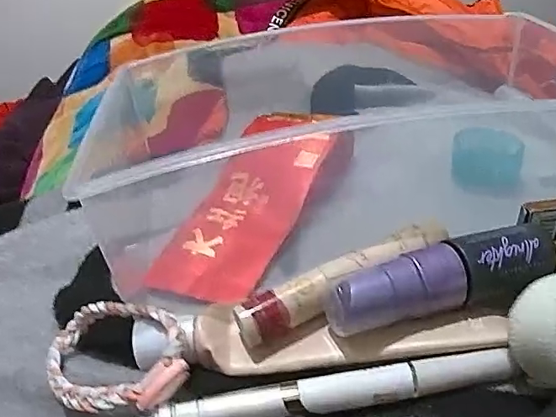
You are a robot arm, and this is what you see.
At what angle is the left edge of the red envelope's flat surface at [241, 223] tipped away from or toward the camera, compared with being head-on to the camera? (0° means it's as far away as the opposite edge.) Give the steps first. Normal (right, down, forward): x=0.16, y=0.55, z=-0.82
Result: toward by 8 degrees
